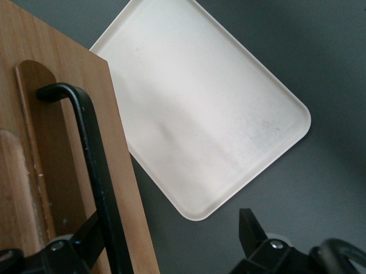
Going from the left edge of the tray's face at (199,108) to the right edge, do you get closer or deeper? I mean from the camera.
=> closer
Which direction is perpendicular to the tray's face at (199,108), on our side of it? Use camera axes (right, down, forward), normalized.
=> x=-0.25, y=0.02, z=-0.97
